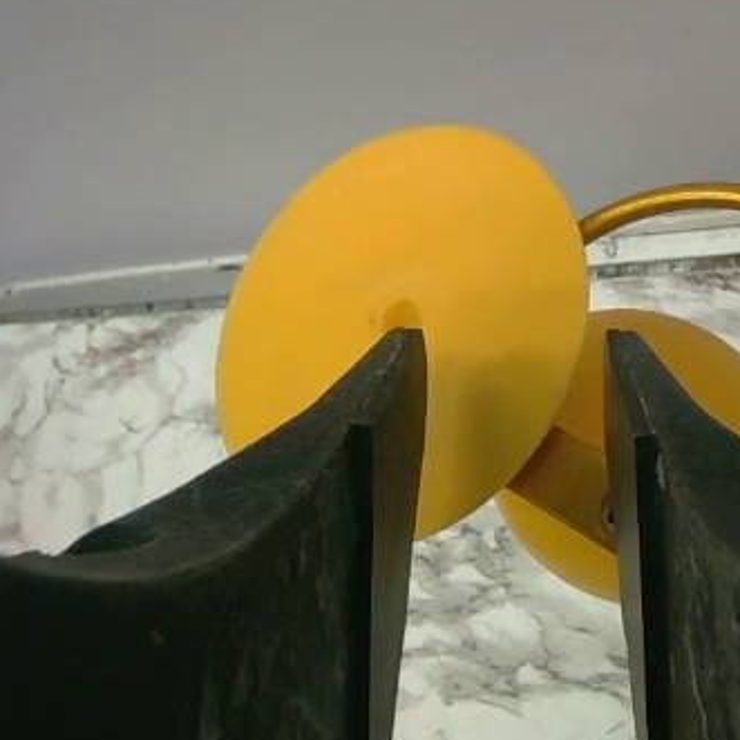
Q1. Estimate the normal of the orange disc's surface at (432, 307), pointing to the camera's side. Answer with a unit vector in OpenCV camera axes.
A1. x=-0.47, y=-0.25, z=-0.85

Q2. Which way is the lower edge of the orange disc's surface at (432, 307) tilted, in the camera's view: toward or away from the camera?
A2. toward the camera

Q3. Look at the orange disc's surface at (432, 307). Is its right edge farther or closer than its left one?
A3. closer

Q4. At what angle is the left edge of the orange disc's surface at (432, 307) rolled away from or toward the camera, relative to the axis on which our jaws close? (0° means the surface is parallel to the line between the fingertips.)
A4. away from the camera by 17°

